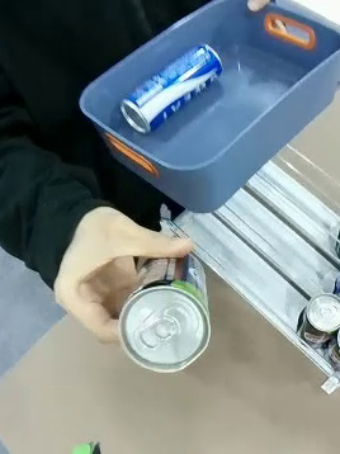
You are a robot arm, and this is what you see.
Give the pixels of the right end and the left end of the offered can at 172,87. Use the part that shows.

217,55 and 127,122

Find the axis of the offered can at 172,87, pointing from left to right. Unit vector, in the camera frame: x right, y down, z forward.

[0.71, -0.67, 0.22]

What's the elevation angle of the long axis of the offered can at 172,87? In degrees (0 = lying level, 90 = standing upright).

1 degree

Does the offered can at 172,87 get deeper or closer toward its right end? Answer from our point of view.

deeper

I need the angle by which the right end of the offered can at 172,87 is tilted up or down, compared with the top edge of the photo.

up by 37 degrees

